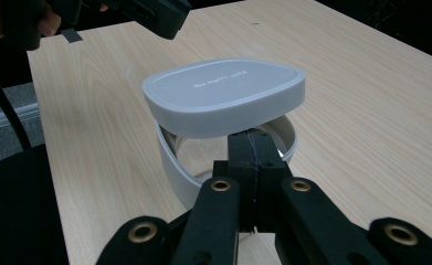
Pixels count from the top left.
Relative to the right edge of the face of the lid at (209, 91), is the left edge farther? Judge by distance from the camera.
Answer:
yes
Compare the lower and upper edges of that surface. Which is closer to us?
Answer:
lower
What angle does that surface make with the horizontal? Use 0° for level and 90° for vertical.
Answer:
14°
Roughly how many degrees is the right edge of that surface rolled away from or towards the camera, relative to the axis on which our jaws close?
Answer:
6° towards
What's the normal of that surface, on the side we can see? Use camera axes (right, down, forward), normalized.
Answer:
(-0.11, -0.79, -0.60)
